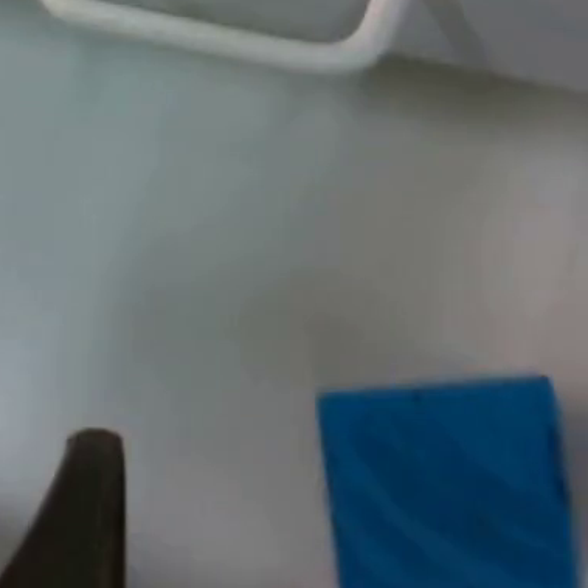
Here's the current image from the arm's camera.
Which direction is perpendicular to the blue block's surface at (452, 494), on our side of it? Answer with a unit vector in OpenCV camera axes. [-0.08, -0.25, -0.96]
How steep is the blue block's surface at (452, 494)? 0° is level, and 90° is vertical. 5°
